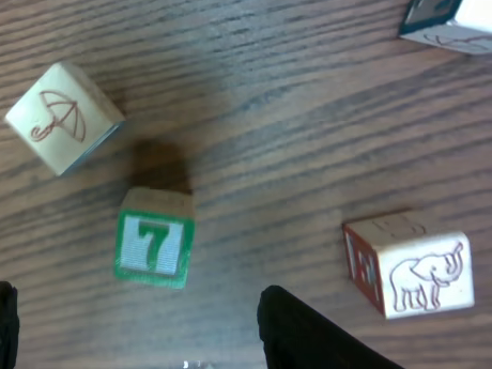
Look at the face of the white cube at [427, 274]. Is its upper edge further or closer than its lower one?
closer

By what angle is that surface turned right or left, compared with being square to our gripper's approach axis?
left by 6°

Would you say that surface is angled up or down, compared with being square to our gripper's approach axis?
up

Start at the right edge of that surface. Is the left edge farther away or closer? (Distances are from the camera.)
closer

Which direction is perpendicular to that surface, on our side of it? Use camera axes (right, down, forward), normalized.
[0.16, 0.25, -0.96]

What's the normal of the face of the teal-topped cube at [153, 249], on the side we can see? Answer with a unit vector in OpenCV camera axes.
[0.16, 0.27, -0.95]

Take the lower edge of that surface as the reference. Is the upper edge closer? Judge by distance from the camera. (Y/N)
Y

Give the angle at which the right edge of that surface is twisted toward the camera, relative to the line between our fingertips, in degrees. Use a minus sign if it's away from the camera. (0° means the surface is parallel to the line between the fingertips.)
6

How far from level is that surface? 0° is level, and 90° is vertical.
1°

